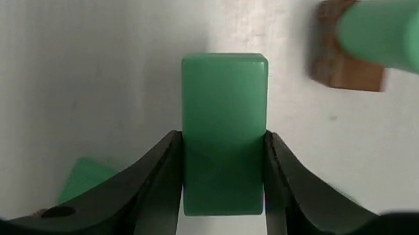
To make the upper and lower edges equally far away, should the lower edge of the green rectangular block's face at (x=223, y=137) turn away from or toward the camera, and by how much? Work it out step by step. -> Normal (right, down, forward): [-0.02, 0.25, -0.97]
Result: Turn it 17 degrees toward the camera
